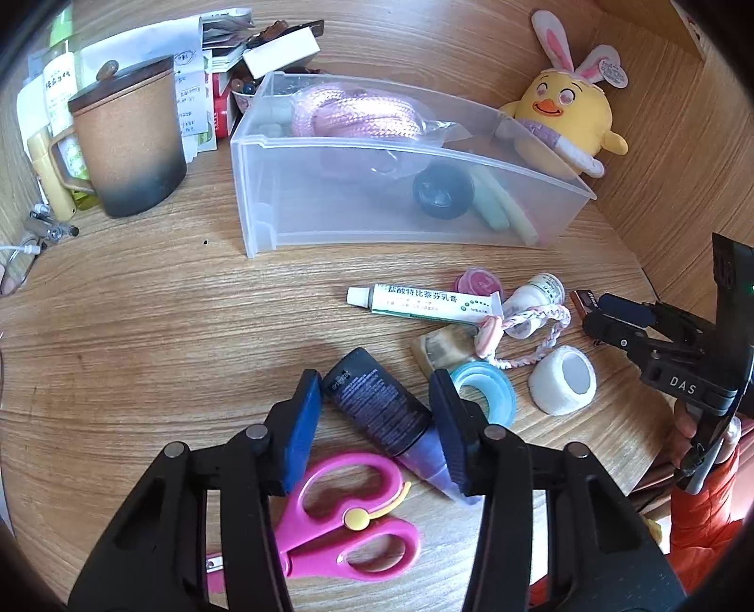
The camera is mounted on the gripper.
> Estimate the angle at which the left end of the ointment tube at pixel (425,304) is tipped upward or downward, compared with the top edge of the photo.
upward by 6°
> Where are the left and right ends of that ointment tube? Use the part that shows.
(346,296) and (503,313)
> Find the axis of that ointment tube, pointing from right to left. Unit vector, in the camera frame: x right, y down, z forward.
(-0.99, -0.11, 0.02)
